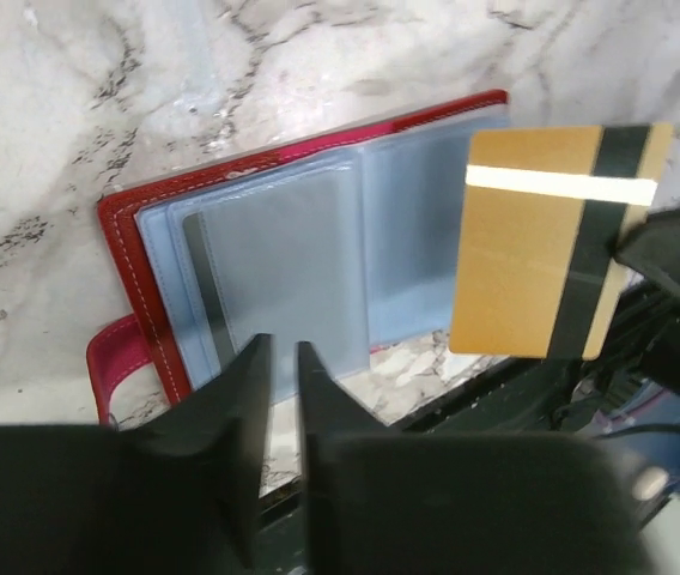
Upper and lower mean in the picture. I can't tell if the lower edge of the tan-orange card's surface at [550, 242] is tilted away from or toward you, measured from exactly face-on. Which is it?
away

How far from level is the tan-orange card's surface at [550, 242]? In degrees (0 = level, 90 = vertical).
39 degrees

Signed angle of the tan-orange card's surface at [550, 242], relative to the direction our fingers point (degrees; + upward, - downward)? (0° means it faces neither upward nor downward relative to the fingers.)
19

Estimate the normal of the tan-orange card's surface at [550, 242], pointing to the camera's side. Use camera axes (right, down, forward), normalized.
x=-0.11, y=0.50, z=-0.86

